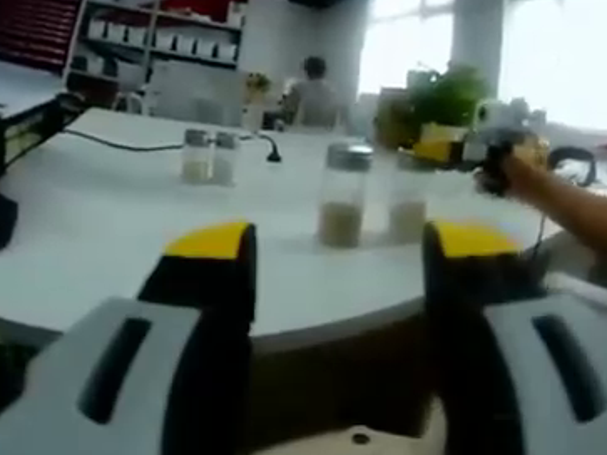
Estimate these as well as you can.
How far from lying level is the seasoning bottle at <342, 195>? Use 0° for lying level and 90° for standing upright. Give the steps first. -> Ends: upper <349, 144>; lower <336, 247>
Axis, lower to upper (right, down, forward): (0.09, -0.92, -0.39)
Up: (0.11, -0.92, -0.37)
Result: 88 deg
